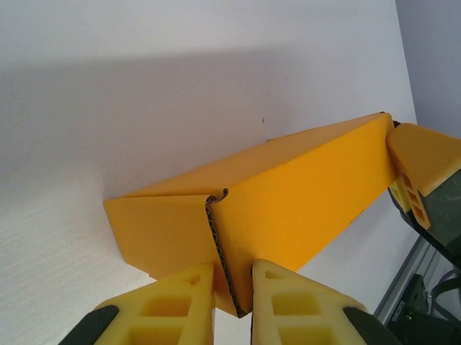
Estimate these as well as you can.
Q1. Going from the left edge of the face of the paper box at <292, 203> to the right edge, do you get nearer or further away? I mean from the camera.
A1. further away

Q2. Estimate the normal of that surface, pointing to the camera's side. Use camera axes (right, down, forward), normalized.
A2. (0.67, -0.05, -0.74)

